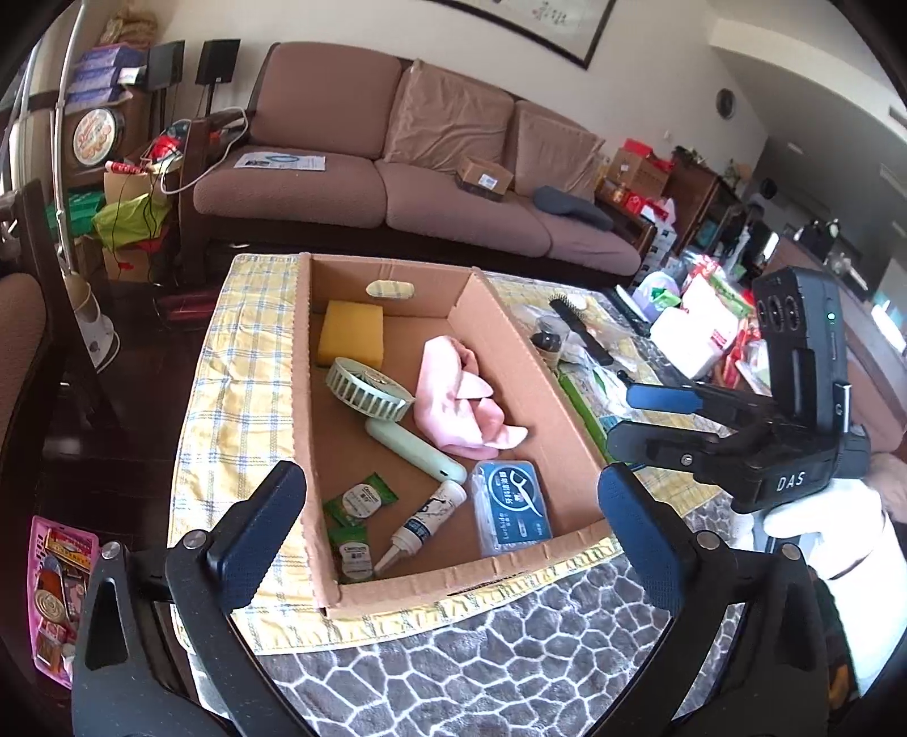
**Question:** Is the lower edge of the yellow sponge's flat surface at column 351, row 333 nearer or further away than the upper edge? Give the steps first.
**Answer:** Normal (right, down, forward): [0.33, -0.68, -0.65]
Result: nearer

